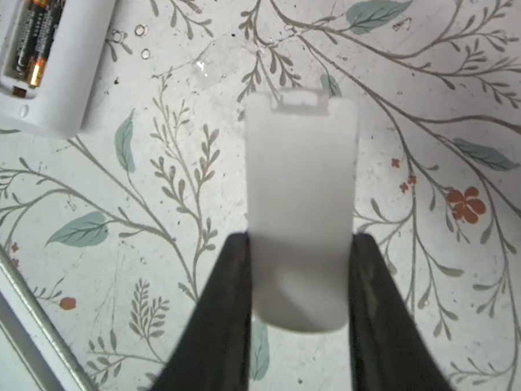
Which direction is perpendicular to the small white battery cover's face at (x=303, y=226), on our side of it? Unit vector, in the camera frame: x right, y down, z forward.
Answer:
x=-0.11, y=0.43, z=-0.89
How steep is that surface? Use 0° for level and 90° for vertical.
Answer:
12°
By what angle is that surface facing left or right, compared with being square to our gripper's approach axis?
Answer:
1° left
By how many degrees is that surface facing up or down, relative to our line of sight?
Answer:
30° down
